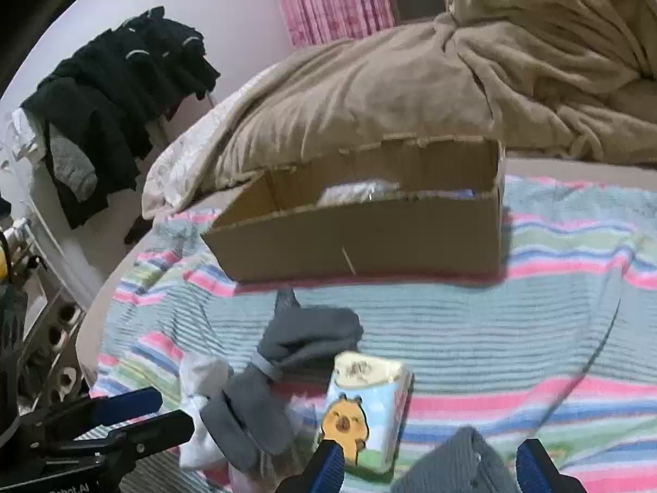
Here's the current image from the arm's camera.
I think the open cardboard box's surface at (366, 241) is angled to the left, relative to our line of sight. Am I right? yes
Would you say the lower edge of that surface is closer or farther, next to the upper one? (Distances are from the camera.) farther
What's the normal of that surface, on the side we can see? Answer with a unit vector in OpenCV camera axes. (-0.35, 0.66, -0.67)
